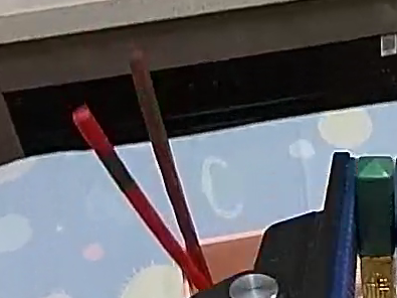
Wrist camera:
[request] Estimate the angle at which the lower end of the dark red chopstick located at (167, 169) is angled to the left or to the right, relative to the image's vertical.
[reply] To the right by 17 degrees.
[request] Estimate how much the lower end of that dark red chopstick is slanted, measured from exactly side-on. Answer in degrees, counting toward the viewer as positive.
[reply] -17
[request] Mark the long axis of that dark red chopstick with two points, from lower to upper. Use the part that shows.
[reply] (207, 286) and (134, 49)
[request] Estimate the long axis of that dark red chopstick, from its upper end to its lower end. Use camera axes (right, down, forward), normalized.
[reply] x=0.26, y=0.93, z=0.26
